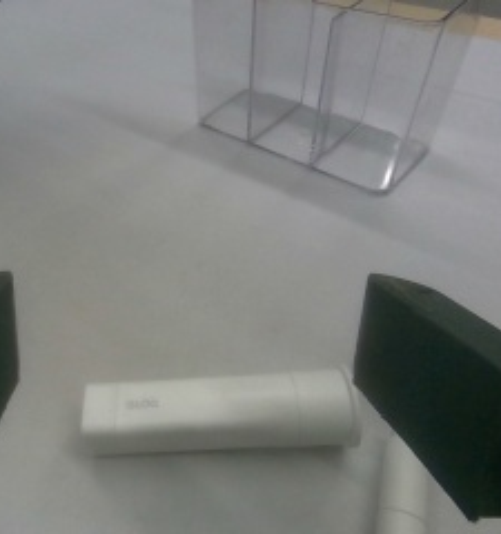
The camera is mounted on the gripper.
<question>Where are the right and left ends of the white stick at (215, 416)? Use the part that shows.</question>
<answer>(359, 408) and (81, 422)</answer>
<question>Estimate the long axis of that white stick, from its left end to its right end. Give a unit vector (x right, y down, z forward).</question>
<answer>(0.99, -0.08, 0.11)</answer>
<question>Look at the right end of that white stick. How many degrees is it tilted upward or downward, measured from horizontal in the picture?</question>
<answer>3° up</answer>
